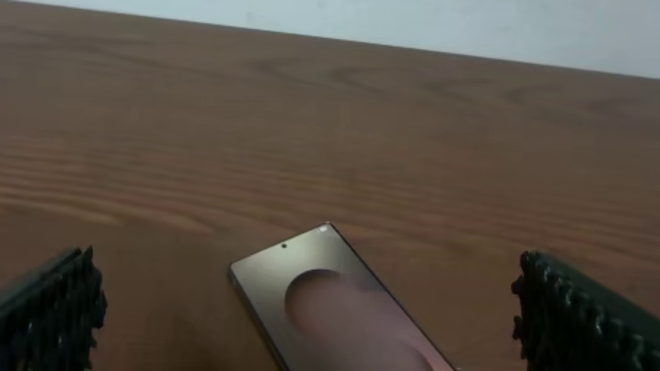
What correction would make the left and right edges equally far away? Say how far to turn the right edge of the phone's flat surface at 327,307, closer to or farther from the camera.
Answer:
turn it closer to the camera by 7 deg
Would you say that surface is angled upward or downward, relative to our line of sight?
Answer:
upward
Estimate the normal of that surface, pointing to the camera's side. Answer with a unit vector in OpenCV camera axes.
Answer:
x=0.11, y=-0.72, z=-0.68
